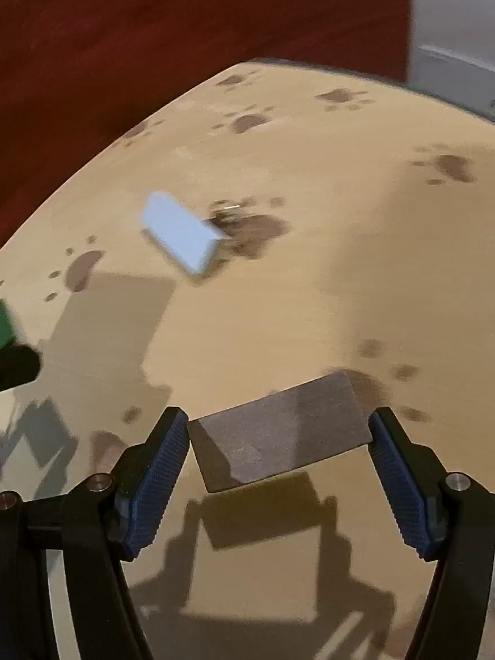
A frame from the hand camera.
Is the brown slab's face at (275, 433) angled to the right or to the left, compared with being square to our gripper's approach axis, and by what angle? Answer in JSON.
{"direction": "left", "degrees": 6}

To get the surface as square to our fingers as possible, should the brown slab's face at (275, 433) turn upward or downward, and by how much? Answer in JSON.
{"turn": "down", "degrees": 41}

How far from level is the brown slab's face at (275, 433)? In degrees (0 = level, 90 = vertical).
3 deg

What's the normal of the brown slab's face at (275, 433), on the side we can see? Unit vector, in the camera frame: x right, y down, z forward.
[-0.16, -0.42, -0.89]

